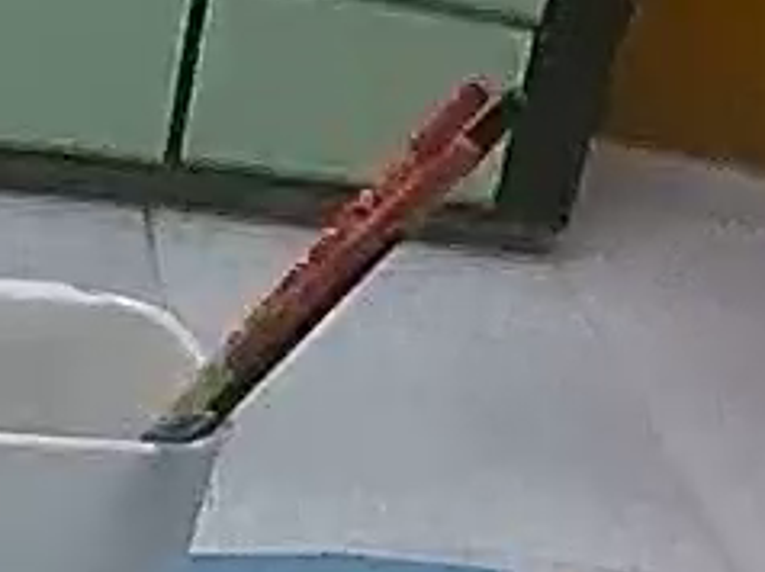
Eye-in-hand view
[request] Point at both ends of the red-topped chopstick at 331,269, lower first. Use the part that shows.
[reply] 161,447 and 502,94
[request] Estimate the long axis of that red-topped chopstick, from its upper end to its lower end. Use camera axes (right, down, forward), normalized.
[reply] (-0.67, 0.69, 0.29)
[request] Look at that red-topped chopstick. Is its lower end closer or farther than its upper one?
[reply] Farther
